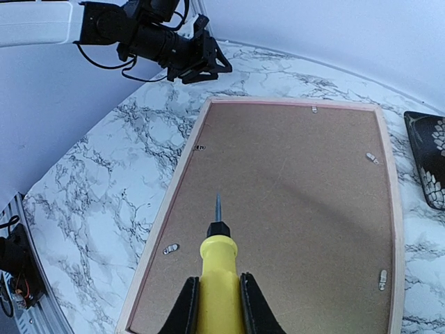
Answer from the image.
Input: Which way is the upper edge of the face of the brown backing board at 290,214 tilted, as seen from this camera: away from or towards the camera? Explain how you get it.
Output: Normal (right, down, forward): [-0.21, -0.57, -0.79]
Result: away
